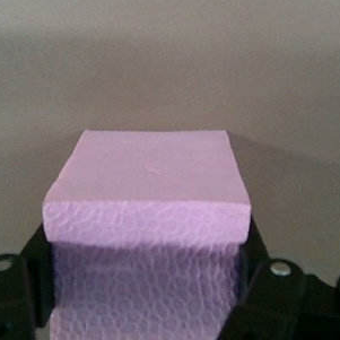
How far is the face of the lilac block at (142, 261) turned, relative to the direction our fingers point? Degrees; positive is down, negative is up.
5
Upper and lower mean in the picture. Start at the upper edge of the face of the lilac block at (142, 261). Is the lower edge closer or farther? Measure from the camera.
Farther
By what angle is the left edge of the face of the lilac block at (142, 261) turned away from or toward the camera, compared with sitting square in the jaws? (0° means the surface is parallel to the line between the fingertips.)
Toward by 2°
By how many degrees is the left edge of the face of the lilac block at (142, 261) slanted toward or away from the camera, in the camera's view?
Away by 3°
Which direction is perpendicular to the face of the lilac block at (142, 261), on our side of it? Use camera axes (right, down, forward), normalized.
[0.01, 0.38, -0.92]
